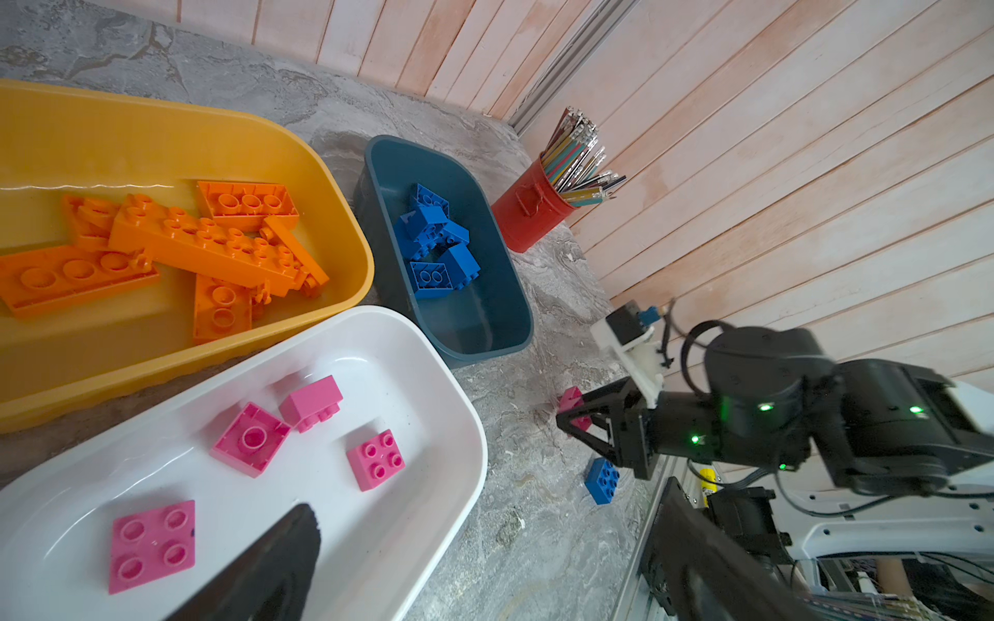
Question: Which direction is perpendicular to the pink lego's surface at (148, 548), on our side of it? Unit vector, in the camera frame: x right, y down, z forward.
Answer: (0.63, -0.49, -0.60)

